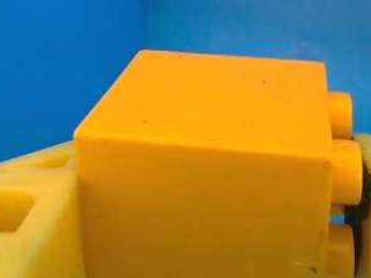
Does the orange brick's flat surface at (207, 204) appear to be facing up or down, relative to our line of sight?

Down

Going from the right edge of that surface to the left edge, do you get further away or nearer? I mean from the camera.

Further away

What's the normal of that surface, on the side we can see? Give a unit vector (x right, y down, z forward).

x=-0.17, y=0.51, z=-0.84

